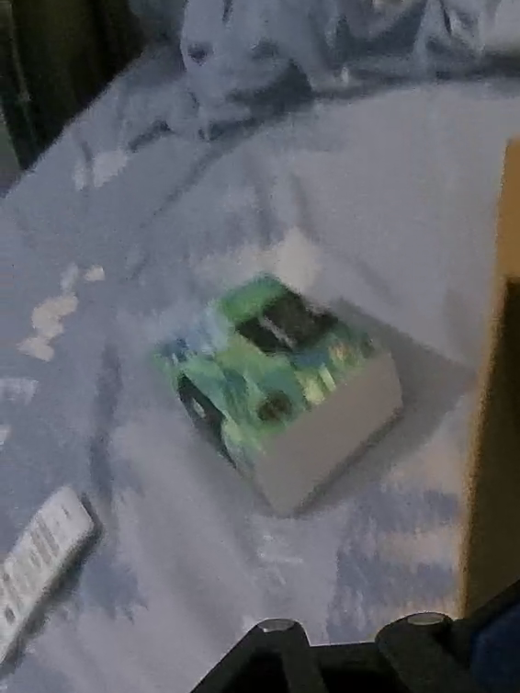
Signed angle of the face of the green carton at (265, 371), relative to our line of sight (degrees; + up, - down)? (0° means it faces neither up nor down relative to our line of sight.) 49
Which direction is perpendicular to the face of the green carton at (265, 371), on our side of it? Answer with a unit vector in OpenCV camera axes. x=-0.31, y=-0.74, z=-0.60
